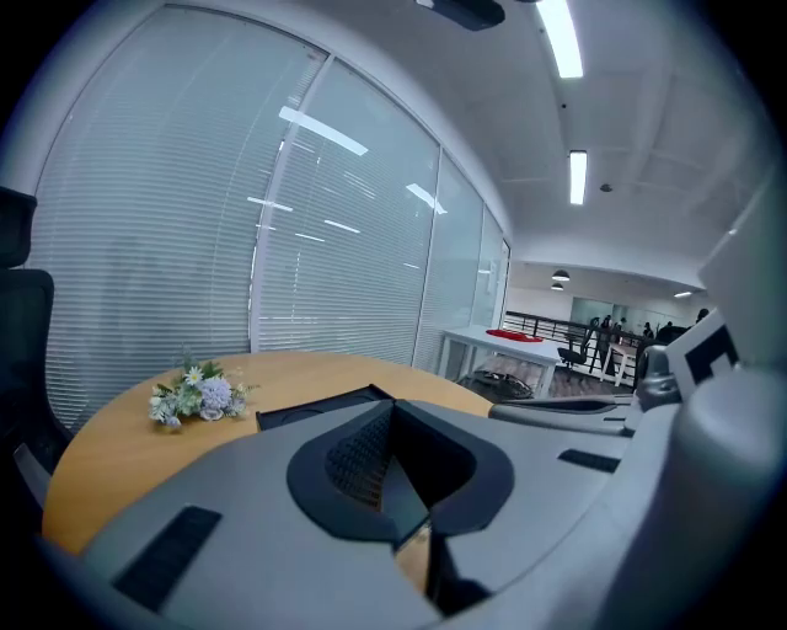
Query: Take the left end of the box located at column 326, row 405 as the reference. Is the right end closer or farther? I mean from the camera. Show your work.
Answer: Ends: right column 389, row 386; left column 257, row 421
Axis, left to right (right, down, forward): (0.70, 0.02, 0.71)
Result: farther
